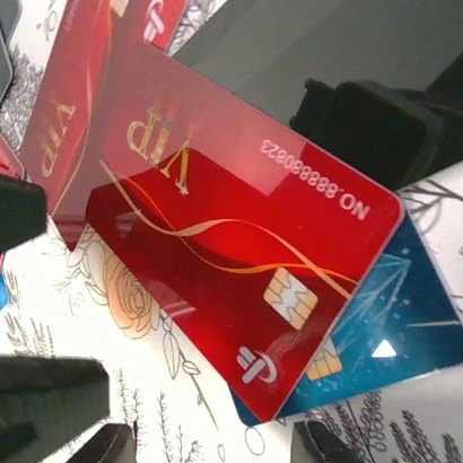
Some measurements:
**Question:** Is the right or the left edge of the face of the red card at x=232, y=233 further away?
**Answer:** Left.

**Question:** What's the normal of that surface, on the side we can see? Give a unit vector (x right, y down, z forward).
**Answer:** x=-0.68, y=0.00, z=-0.73

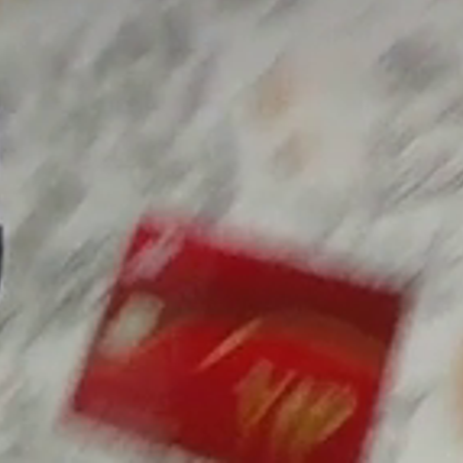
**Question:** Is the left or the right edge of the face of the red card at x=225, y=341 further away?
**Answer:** Left.

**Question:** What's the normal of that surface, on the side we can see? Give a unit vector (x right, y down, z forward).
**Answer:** x=-0.47, y=-0.18, z=-0.87

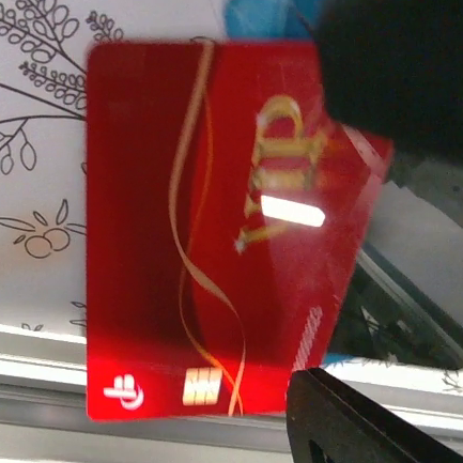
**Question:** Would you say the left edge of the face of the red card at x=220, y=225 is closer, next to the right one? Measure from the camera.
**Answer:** Yes.

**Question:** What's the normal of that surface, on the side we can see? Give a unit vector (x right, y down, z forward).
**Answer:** x=0.29, y=0.47, z=-0.83

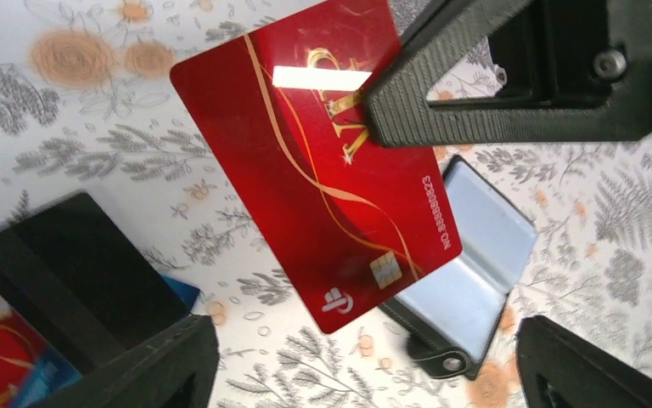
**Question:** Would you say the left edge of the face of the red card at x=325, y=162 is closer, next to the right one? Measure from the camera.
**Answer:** Yes.

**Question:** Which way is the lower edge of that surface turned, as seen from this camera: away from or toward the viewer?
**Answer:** Away.

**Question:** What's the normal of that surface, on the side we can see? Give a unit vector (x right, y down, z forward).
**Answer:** x=0.24, y=0.25, z=-0.94

